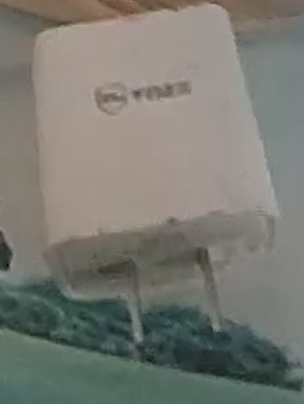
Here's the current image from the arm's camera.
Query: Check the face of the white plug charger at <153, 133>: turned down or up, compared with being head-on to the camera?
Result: up
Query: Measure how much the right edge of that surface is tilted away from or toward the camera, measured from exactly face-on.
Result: toward the camera by 7 degrees
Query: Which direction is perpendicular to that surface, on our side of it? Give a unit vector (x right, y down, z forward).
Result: x=-0.11, y=-0.44, z=-0.89
